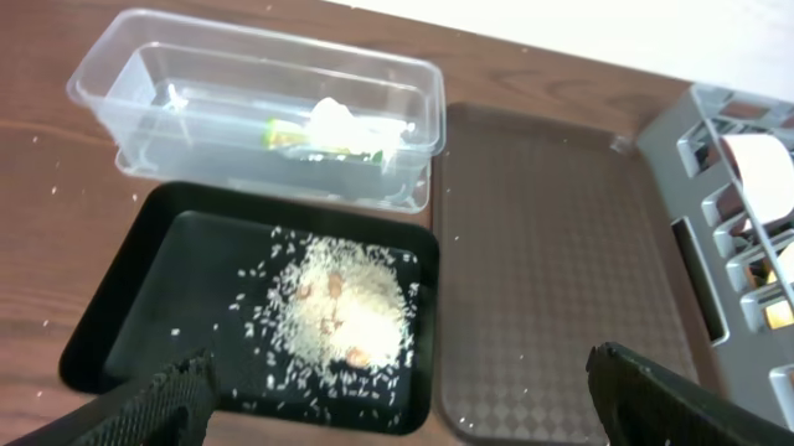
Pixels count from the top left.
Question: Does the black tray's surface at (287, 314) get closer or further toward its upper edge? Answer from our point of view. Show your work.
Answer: Normal (right, down, forward): (0.17, -0.50, -0.85)
Result: Further

